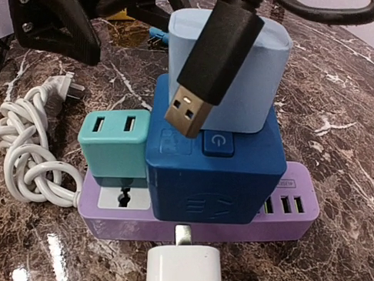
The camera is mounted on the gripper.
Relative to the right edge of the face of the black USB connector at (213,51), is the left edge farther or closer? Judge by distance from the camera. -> Farther
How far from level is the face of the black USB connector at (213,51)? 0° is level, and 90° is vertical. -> 58°
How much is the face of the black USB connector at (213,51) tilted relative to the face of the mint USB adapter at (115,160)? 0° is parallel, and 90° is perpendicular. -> 48°
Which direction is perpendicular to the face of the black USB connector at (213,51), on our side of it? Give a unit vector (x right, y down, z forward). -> x=-0.53, y=0.09, z=-0.84
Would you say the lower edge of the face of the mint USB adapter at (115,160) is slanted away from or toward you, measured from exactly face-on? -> Away
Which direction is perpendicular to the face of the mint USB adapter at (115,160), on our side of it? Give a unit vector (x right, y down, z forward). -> x=-0.03, y=0.71, z=-0.70
